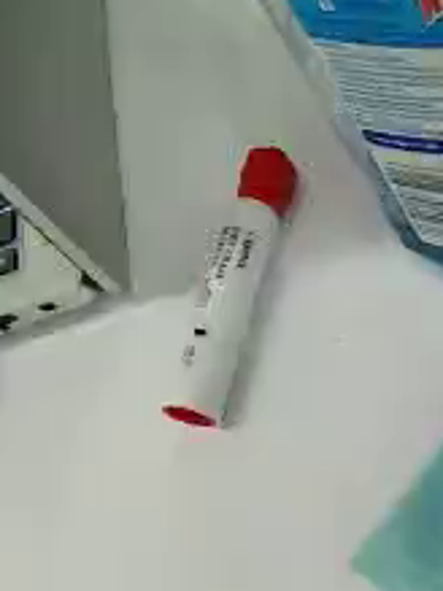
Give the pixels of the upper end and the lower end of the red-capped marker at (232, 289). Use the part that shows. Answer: (278, 150) and (189, 424)
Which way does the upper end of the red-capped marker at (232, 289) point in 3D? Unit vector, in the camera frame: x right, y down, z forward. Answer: [0.30, -0.83, 0.48]
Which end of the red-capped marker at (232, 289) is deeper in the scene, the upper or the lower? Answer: upper
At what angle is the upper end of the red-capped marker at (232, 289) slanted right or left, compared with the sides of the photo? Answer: 18° right
